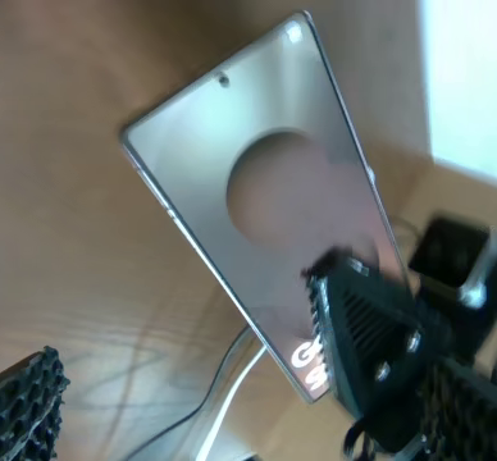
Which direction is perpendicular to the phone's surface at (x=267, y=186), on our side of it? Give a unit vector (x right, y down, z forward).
x=0.43, y=0.34, z=-0.84
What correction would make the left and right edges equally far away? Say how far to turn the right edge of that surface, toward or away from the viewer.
Turn it toward the viewer by 29 degrees.
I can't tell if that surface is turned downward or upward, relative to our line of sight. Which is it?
Down.
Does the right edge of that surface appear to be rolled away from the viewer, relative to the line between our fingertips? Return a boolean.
True
